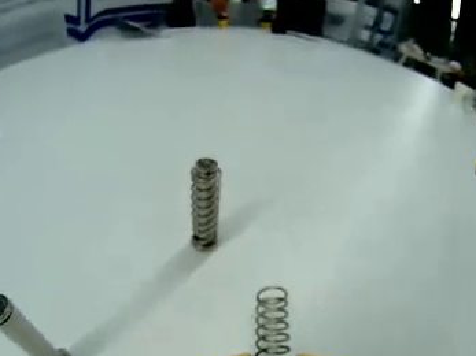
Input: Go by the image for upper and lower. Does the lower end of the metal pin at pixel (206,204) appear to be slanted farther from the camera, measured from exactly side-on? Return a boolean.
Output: True
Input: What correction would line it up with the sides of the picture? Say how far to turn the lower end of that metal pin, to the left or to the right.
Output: 0 deg.
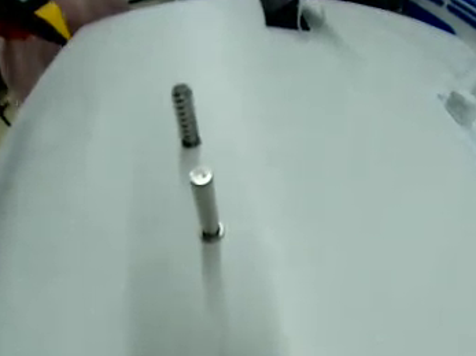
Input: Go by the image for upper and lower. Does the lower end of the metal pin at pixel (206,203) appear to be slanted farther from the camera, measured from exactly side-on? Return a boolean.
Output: True
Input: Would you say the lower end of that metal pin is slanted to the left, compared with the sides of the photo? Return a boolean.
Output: False
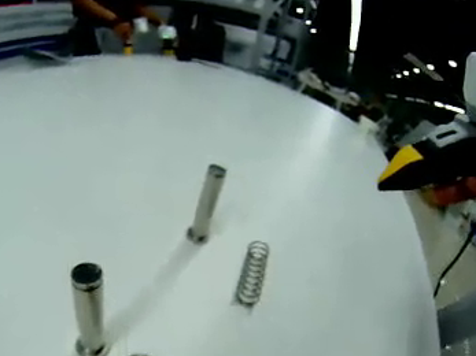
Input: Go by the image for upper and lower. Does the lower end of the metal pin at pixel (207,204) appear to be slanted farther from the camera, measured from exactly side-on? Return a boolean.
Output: True
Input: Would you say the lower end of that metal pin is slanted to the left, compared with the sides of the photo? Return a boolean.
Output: True
